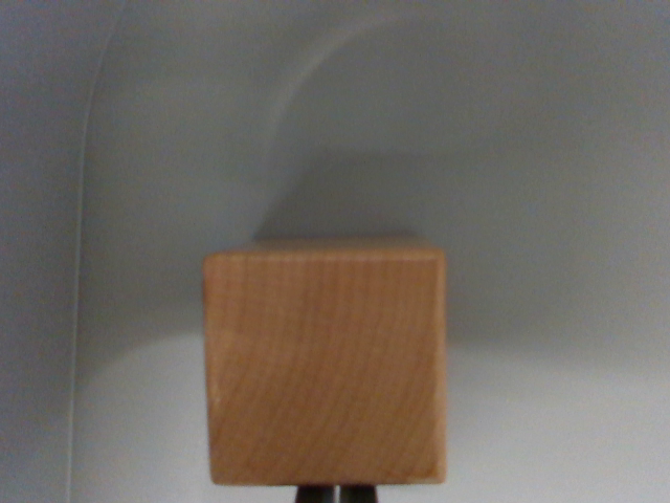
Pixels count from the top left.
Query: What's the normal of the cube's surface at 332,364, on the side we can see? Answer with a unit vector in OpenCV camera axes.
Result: x=-0.04, y=0.08, z=-1.00
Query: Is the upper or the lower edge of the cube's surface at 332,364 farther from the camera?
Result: Lower
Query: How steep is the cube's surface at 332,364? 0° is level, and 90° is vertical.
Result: 0°
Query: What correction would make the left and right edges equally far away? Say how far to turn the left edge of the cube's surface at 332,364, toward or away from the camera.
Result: Turn it 3° toward the camera
